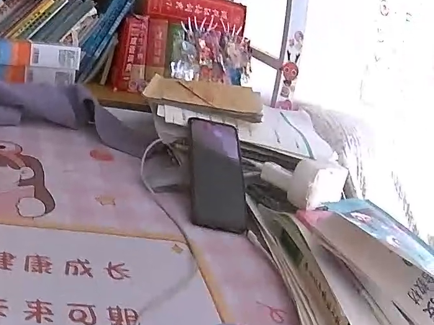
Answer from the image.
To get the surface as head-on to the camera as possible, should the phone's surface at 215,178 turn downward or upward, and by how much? Turn it downward by 37 deg.
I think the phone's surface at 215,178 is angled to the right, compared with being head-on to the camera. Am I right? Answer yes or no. Yes.
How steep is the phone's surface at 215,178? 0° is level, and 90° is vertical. 30 deg.
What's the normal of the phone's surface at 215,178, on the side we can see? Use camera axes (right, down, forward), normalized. x=0.34, y=-0.59, z=-0.73
